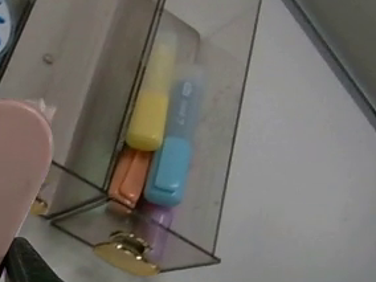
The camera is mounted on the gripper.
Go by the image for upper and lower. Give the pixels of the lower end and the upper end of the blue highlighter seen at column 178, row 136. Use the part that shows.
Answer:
column 163, row 205 and column 194, row 65
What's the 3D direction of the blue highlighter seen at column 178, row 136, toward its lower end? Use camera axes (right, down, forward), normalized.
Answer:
(-0.14, 0.76, -0.63)
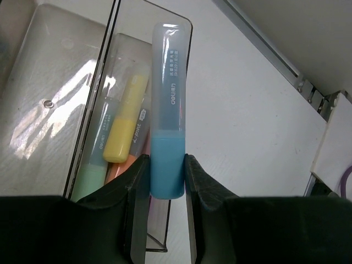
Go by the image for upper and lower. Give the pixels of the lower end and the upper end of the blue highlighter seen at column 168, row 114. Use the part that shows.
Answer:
column 166, row 198 and column 169, row 23
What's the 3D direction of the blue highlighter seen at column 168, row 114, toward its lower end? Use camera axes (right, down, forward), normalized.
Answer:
(-0.01, 0.99, -0.11)
